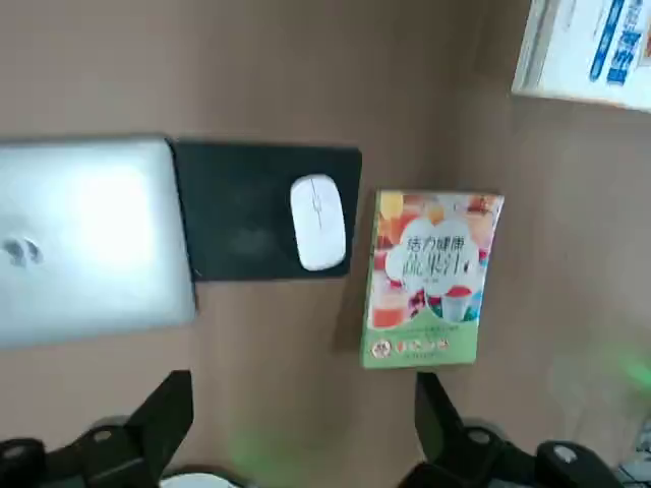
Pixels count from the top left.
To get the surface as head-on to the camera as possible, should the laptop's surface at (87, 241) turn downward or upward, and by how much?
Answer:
Turn it 21 degrees up.
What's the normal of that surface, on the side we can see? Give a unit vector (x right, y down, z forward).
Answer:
(0.26, 0.35, -0.90)
